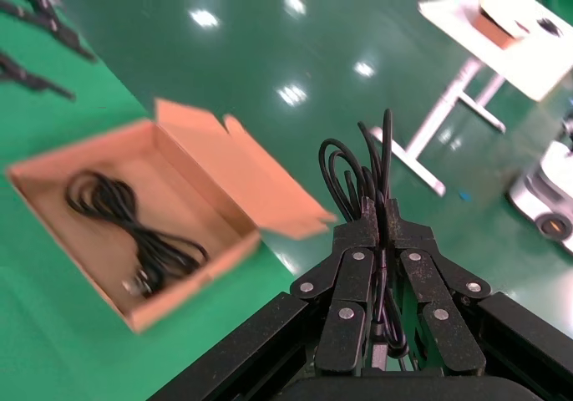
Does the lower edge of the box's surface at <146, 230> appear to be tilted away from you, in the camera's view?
No.

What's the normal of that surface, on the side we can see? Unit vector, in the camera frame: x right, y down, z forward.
(0.25, -0.58, -0.77)

